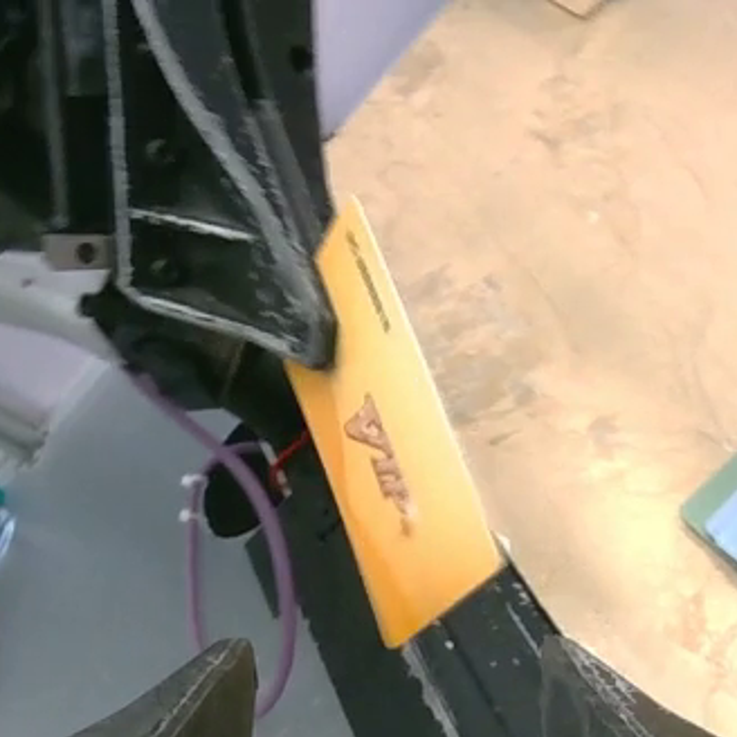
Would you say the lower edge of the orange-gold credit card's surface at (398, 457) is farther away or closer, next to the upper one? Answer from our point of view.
Farther away.
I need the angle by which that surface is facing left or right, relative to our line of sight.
56° left.
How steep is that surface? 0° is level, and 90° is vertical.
36°.
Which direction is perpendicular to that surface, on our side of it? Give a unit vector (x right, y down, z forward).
x=-0.84, y=0.08, z=-0.53
